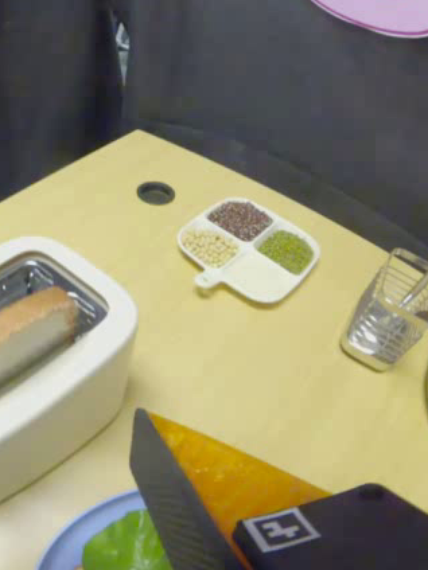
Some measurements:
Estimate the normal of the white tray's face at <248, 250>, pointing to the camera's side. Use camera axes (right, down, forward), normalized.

x=0.23, y=-0.64, z=-0.74

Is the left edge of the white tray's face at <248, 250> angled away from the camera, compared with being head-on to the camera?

no

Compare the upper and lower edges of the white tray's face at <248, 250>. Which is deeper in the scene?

upper

